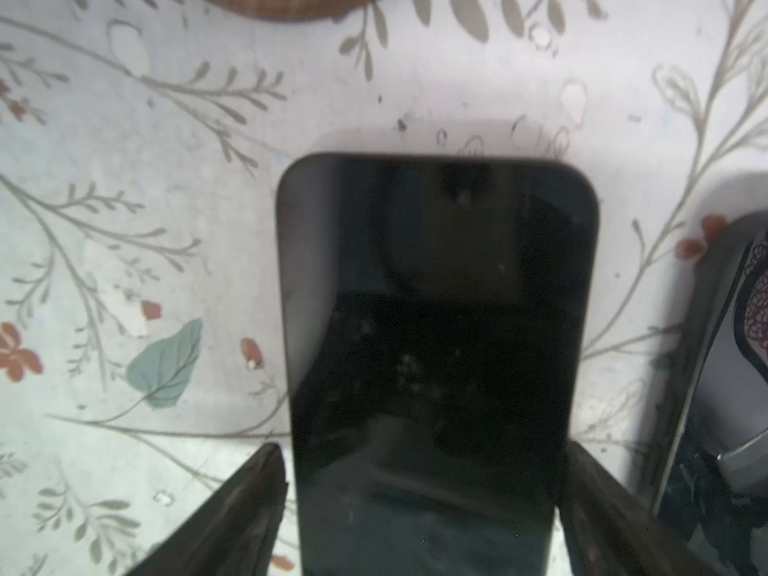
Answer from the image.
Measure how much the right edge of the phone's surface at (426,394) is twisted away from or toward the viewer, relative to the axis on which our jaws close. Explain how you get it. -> Normal (right, down, forward): [-0.22, 0.31, -0.93]
Line between the fingertips: [0.99, 0.00, -0.10]
Result: Toward by 7°
